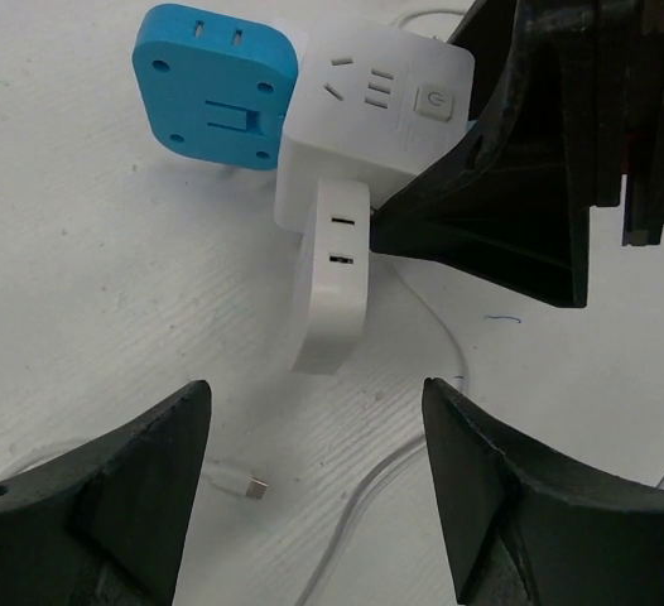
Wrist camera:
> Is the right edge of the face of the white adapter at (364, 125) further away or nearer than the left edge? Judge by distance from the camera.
further away
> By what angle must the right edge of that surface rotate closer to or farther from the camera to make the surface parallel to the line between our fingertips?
turn it 9° closer to the camera
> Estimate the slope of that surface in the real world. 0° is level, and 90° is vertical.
9°
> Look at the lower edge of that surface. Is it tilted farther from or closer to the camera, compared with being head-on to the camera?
closer to the camera
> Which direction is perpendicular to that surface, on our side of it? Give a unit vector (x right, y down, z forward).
[0.14, -0.30, -0.94]
